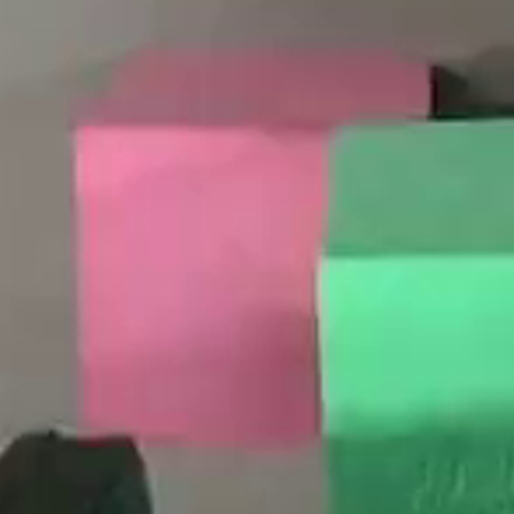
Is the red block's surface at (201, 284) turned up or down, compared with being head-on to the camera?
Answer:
Down.
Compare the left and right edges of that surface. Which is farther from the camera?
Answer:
Left.
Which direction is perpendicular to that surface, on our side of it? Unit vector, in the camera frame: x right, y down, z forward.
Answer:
(-0.11, 0.33, -0.94)
